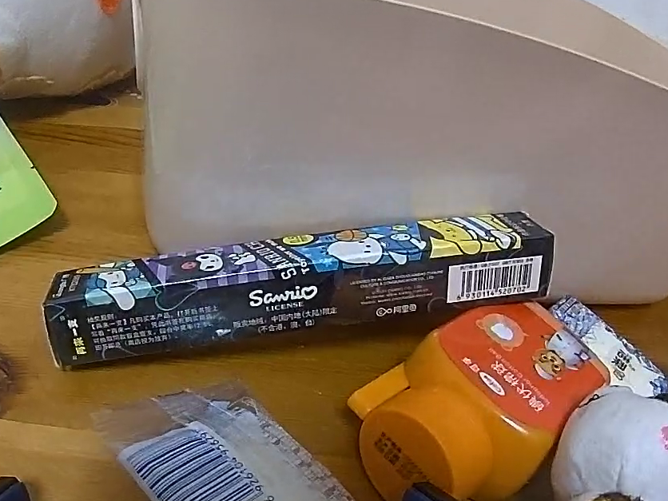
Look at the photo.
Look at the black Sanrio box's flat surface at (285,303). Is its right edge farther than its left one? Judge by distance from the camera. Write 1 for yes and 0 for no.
1
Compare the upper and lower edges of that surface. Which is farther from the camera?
Lower
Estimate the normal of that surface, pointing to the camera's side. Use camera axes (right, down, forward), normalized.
[0.22, 0.37, -0.90]
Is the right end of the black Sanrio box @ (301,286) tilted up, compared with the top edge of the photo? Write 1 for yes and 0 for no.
1
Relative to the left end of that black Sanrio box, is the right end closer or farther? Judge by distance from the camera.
Farther
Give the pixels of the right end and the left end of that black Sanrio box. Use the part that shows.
(555,250) and (45,329)
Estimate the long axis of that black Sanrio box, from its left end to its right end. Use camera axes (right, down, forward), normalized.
[0.97, -0.15, 0.19]
